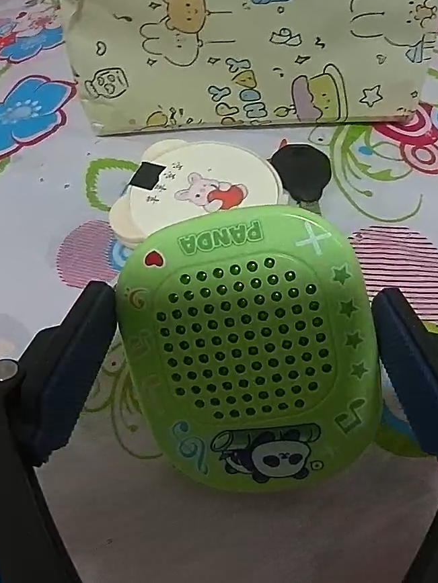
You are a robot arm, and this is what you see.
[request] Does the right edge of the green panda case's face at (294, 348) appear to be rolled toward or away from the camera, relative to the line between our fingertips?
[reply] toward the camera
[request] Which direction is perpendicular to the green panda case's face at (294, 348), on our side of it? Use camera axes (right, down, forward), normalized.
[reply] x=-0.18, y=0.05, z=-0.98
